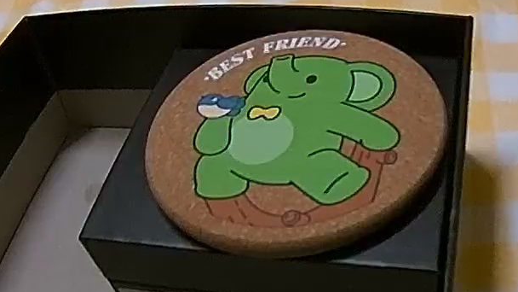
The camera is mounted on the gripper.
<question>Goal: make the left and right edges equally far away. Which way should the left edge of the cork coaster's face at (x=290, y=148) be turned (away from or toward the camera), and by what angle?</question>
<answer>Turn it 13° toward the camera.</answer>
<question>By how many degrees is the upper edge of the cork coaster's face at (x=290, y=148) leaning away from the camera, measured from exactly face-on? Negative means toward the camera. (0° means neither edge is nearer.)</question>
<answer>44</answer>
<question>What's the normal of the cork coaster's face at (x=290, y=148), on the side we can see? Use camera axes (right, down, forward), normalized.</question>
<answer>(-0.20, -0.69, -0.70)</answer>
